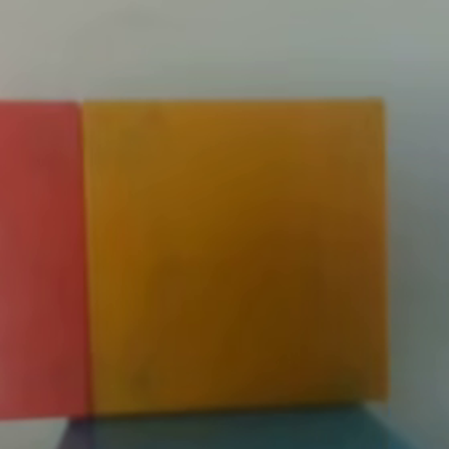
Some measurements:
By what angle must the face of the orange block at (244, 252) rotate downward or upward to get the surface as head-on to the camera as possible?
turn it 1° downward

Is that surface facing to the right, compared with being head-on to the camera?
yes

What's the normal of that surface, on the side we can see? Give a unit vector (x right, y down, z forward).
[0.17, -0.05, -0.98]

